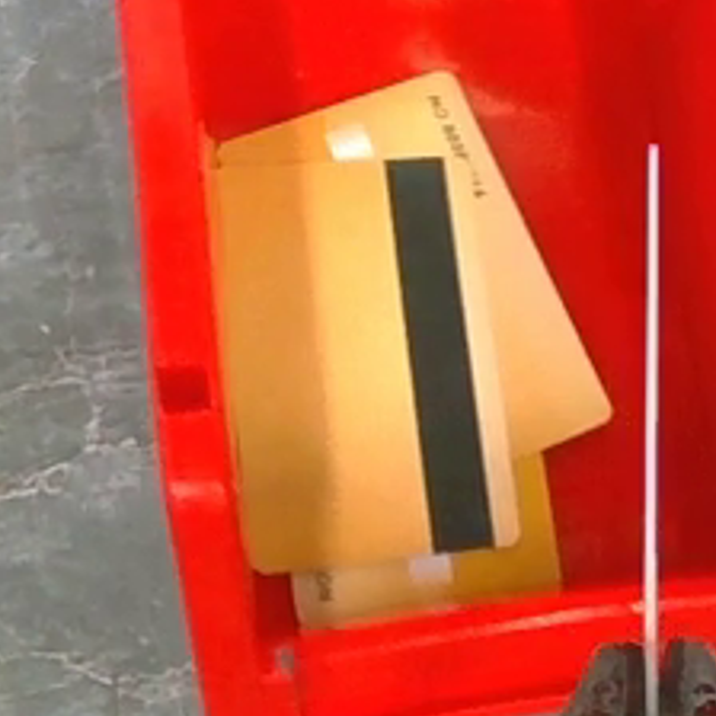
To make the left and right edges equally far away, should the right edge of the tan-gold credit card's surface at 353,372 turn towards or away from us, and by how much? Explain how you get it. Normal (right, down, forward): x=0.07, y=-0.31, z=-0.95
Result: turn it 4° towards us
